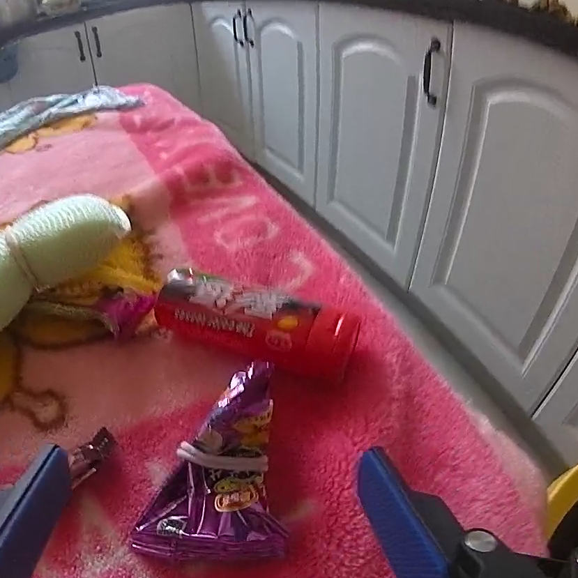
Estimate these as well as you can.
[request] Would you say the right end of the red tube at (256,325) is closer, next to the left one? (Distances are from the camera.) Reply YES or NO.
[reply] YES
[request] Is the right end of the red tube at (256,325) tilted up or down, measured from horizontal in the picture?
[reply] down
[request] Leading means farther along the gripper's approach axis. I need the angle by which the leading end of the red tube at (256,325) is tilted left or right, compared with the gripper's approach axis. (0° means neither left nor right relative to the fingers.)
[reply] left by 60 degrees
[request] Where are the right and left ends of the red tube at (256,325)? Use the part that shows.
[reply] (353,355) and (158,295)
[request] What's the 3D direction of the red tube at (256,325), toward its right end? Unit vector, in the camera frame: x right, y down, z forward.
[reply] [0.92, 0.25, -0.30]
